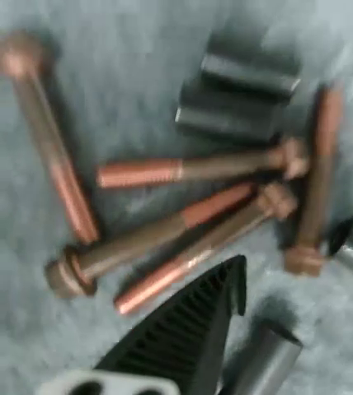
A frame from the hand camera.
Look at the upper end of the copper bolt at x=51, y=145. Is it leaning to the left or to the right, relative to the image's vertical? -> to the left
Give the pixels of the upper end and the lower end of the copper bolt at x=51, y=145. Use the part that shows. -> x=9, y=33 and x=89, y=243
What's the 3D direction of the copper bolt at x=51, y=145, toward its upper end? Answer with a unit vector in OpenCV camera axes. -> x=-0.35, y=-0.93, z=0.07
